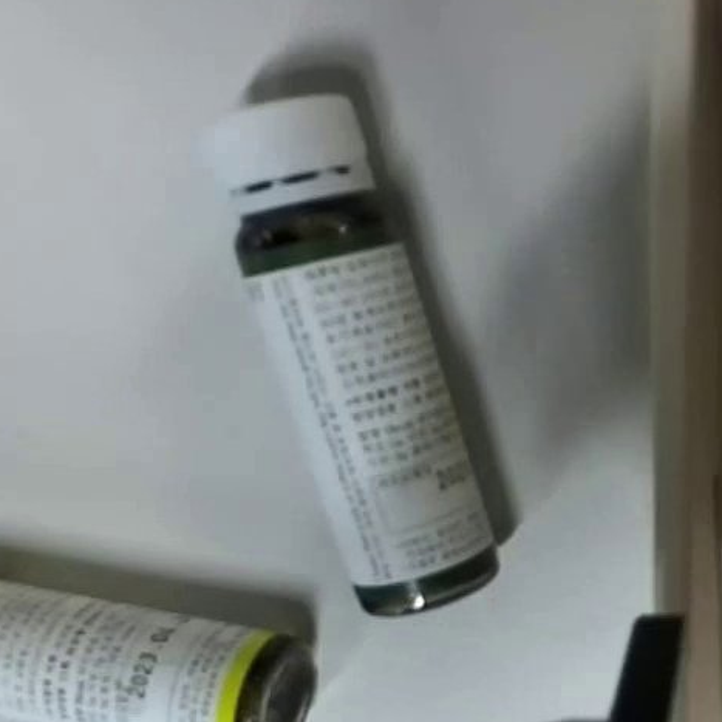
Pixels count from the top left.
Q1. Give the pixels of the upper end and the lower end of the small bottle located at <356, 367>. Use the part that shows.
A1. <272, 101> and <431, 607>

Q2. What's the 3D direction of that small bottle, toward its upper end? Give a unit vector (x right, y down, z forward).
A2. (-0.26, -0.96, -0.06)

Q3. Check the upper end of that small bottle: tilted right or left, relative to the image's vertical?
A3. left

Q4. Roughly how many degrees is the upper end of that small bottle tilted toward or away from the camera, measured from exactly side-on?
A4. 4° toward

